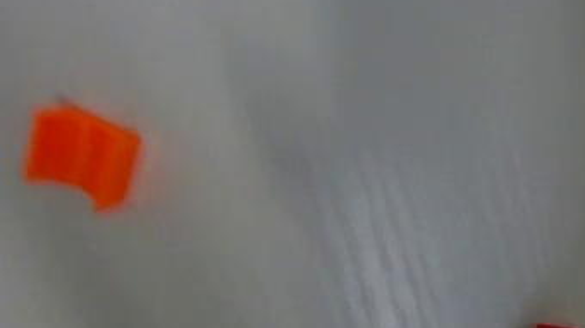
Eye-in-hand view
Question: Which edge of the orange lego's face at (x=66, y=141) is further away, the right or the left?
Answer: The left edge

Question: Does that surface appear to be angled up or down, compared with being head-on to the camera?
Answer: Down

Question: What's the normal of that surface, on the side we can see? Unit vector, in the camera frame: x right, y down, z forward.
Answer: x=-0.12, y=0.21, z=-0.97

